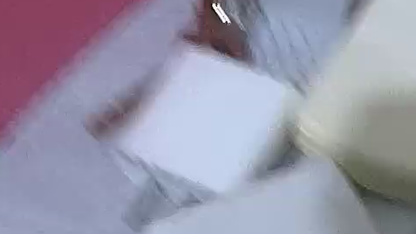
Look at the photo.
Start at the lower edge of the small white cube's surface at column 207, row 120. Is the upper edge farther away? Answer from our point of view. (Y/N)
Y

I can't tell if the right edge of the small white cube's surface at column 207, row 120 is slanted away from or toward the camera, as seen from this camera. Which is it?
toward the camera

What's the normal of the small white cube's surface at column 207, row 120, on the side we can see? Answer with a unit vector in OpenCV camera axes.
x=-0.17, y=-0.54, z=-0.83

